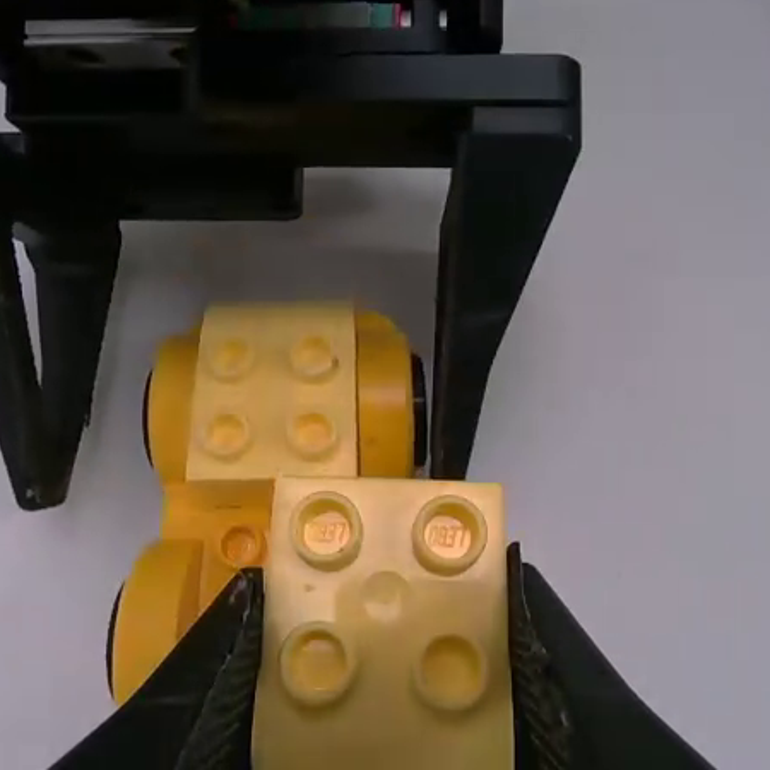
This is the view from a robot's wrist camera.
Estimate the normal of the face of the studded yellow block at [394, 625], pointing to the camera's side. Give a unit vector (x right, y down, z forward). [-0.03, -0.35, -0.94]
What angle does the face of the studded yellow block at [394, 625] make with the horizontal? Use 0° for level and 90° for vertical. 7 deg
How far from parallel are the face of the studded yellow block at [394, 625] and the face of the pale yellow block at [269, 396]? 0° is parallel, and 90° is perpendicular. 6 deg
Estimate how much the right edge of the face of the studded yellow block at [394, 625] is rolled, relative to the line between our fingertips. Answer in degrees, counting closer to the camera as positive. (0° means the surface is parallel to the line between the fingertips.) 3
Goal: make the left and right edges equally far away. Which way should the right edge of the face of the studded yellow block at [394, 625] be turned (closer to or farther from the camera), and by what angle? Turn it farther from the camera by 1 deg
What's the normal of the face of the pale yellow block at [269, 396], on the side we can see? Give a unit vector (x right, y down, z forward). [0.00, -0.44, -0.90]
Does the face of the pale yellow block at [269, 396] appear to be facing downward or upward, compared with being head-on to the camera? Up
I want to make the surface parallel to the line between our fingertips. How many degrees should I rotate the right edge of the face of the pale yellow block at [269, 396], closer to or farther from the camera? Turn it farther from the camera by 1 deg
